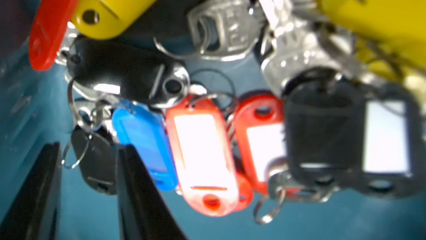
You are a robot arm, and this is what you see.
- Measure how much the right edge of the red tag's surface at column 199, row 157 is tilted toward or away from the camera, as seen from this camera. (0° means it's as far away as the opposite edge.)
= 5° away from the camera
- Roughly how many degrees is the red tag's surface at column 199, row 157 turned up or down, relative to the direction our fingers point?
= 8° up
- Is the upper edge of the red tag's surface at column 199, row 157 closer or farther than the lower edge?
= Closer
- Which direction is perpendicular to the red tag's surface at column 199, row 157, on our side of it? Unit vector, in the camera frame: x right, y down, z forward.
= [0.12, 0.63, -0.77]
